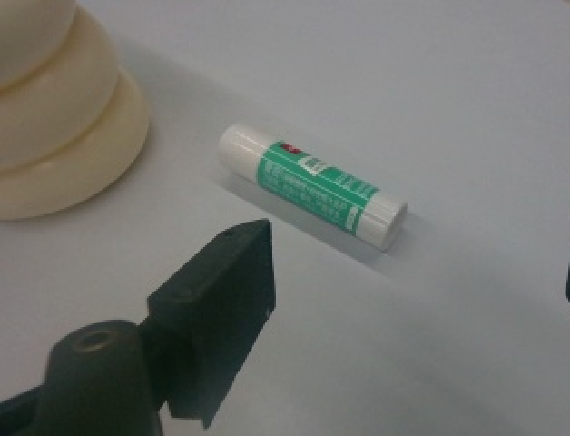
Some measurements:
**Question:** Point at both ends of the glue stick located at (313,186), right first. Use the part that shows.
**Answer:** (398,230) and (221,137)

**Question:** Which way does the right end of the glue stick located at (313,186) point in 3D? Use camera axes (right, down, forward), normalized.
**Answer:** x=0.79, y=0.45, z=-0.42

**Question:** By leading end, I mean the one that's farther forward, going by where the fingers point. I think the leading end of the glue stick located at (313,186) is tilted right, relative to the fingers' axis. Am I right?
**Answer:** Nope.

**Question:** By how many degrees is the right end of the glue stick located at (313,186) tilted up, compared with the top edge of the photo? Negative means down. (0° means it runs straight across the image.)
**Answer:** -27

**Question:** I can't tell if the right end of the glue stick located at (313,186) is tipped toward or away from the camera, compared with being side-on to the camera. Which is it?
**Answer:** Toward.

